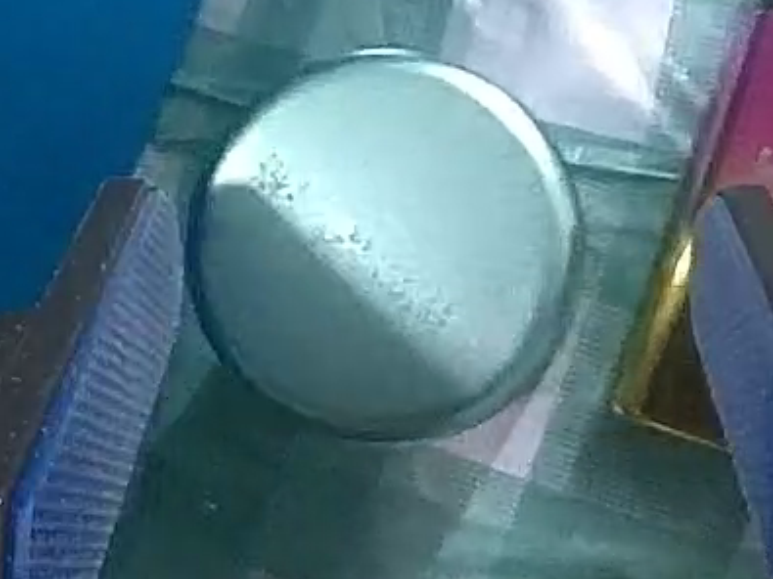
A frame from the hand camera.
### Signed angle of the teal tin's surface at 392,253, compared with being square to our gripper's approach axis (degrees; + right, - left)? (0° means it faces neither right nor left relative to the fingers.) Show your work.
Normal (right, down, forward): [-0.15, -0.02, -0.99]
Fingers: [0.03, -0.54, 0.84]
Result: -8

